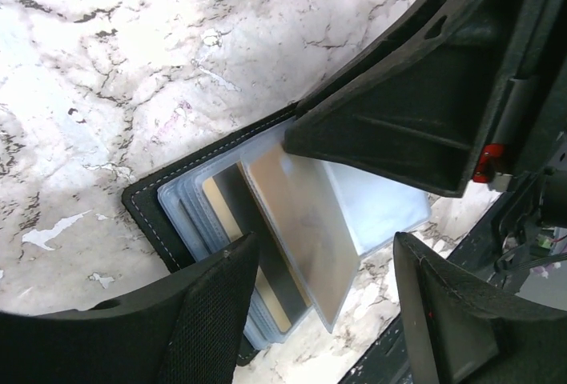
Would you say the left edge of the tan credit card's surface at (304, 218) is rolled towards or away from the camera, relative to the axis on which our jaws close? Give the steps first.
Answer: Normal (right, down, forward): x=0.72, y=-0.11, z=-0.68
Line between the fingertips: x=0.99, y=0.00, z=-0.16
Result: Towards
